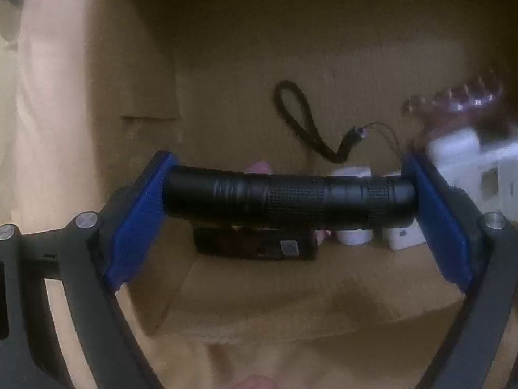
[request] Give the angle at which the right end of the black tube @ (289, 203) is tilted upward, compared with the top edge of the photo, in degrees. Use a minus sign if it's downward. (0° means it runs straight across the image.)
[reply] -3
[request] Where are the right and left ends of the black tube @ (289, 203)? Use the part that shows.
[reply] (416, 201) and (163, 190)
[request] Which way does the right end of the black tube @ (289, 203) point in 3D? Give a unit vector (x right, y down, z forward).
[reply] (0.98, 0.06, -0.17)
